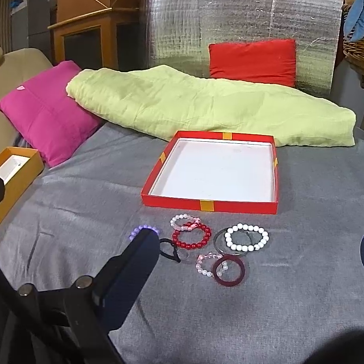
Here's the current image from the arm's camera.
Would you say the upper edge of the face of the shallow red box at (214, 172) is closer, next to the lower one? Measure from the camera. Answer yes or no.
no
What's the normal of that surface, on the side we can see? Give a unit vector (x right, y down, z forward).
(-0.13, -0.78, -0.62)
